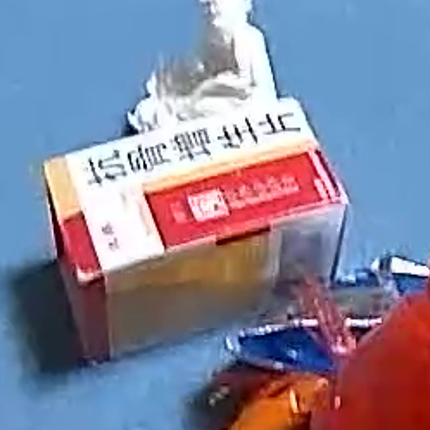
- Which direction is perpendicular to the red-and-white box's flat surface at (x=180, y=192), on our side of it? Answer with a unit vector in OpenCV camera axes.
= (0.01, -0.68, -0.73)
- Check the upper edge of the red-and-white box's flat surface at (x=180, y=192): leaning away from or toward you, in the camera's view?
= away from me
